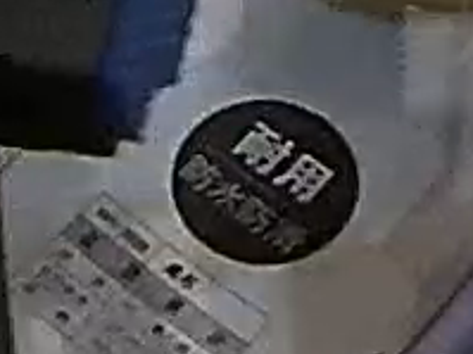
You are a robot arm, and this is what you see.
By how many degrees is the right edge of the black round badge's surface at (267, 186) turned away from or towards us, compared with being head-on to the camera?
Towards us by 6 degrees.
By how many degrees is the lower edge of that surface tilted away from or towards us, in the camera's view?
Towards us by 16 degrees.
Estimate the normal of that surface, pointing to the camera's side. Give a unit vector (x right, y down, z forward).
x=-0.12, y=-0.28, z=-0.95
